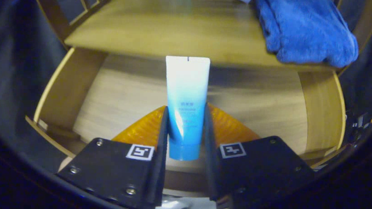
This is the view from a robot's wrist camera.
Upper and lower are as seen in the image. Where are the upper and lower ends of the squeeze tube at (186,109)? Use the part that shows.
(189,56) and (183,161)

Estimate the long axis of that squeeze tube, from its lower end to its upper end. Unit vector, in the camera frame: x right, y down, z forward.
(0.04, -0.94, -0.33)

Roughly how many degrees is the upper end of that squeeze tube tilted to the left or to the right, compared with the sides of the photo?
3 degrees to the right

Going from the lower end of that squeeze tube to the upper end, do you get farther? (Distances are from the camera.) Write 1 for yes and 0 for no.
0

